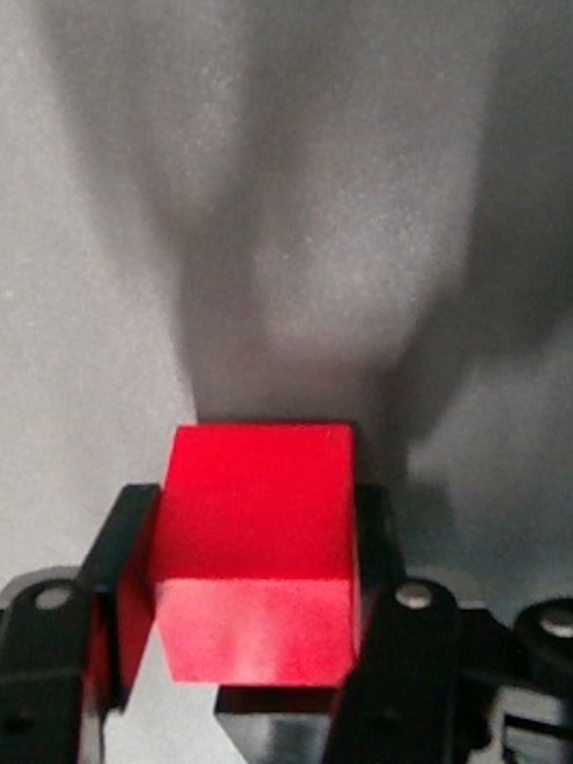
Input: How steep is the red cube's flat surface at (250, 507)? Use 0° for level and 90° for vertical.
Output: 88°
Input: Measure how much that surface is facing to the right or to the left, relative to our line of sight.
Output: Left by 4°
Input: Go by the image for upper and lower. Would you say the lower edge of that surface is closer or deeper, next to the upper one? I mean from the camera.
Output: Closer
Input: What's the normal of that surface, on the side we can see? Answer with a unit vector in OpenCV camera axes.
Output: [-0.03, -0.71, -0.70]
